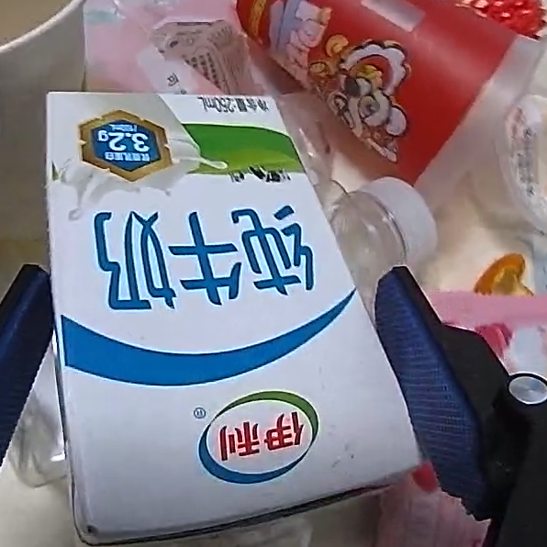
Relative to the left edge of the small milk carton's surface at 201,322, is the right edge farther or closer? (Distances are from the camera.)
Farther.

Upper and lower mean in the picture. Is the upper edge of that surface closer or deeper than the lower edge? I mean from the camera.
Deeper.

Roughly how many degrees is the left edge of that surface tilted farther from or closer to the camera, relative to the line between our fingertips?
10° closer to the camera.

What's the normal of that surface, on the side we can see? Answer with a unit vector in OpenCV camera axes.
[0.26, -0.53, -0.81]

